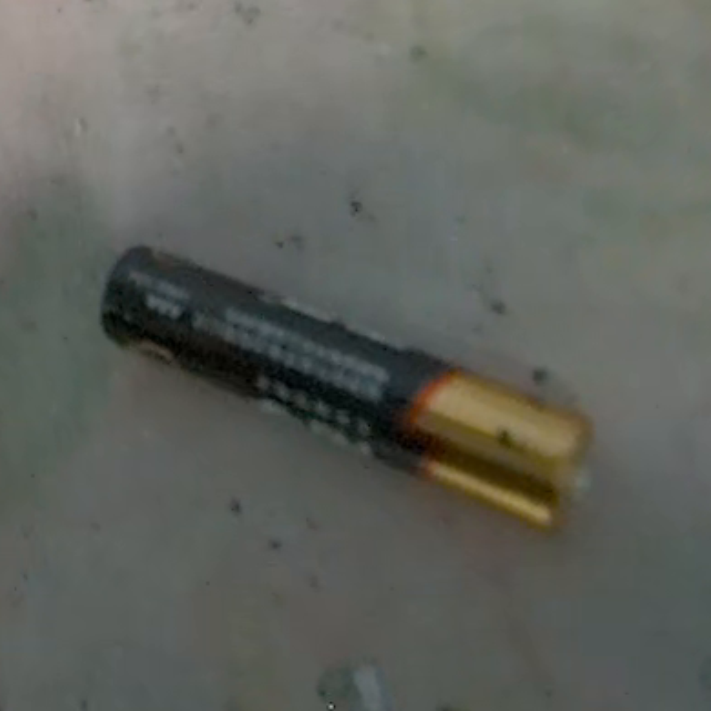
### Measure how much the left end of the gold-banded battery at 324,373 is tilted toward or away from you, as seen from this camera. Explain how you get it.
Ends: left 107,276; right 579,486
Axis, right to left (right, down, forward): (-0.91, -0.35, 0.22)
Result: Away by 14°

